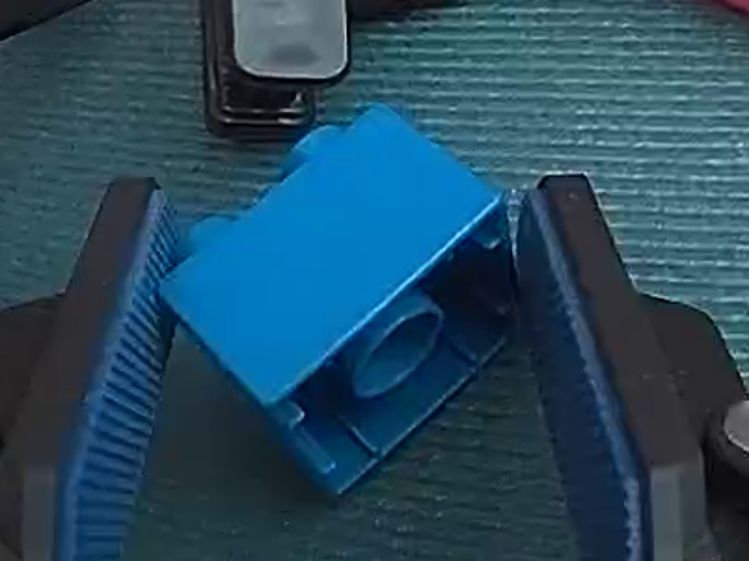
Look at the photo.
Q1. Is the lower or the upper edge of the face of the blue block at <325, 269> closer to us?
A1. lower

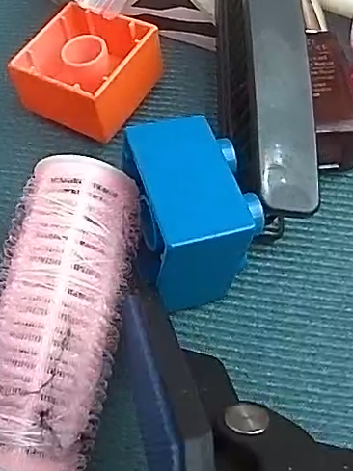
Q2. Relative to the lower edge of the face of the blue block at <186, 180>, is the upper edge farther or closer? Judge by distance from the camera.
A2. farther

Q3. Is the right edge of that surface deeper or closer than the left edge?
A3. deeper

